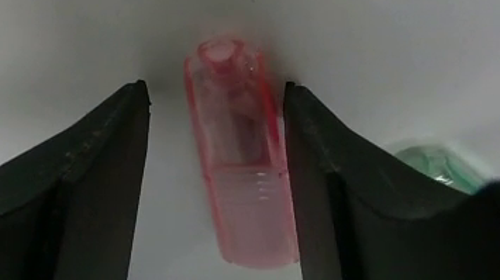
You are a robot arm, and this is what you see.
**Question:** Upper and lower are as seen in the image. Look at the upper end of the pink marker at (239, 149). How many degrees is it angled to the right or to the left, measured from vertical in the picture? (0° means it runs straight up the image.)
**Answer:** to the left by 10 deg

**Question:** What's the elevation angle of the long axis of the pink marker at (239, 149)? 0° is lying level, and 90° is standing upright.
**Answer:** 3 deg

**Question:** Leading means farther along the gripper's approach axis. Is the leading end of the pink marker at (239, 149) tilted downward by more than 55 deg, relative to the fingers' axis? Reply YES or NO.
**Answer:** NO

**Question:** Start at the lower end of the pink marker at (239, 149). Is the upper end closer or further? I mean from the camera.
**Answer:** closer

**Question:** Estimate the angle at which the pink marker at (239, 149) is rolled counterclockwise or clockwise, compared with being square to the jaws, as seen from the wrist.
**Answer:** counterclockwise by 8 deg

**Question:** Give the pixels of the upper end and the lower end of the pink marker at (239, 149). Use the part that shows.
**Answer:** (219, 38) and (261, 270)

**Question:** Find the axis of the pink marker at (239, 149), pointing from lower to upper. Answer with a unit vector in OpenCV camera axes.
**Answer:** [-0.13, -0.75, -0.65]

